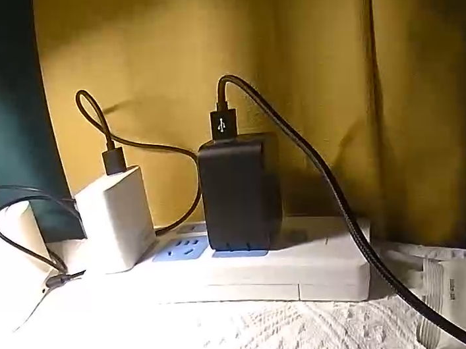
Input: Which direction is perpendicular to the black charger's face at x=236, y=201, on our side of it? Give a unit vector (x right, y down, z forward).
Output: x=-0.29, y=0.27, z=-0.92
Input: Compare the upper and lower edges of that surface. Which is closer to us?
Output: upper
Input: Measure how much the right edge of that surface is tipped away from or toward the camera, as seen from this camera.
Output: toward by 17 degrees
